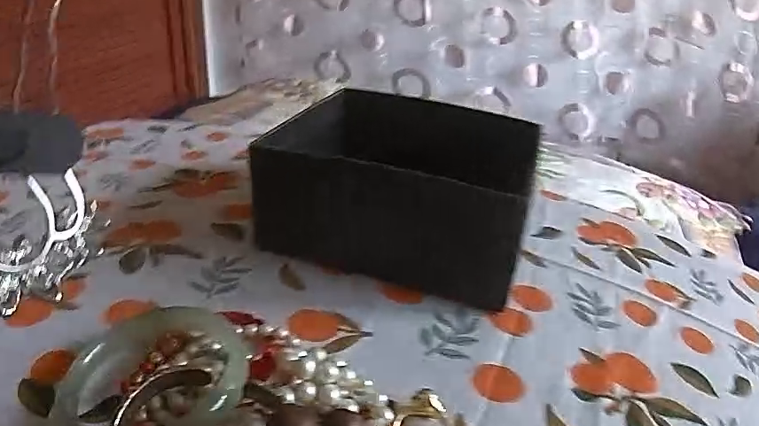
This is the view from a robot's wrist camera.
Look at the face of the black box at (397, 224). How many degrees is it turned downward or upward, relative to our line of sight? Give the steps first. Normal (right, down, forward): x=-0.32, y=0.42, z=-0.85
Result: 27° down
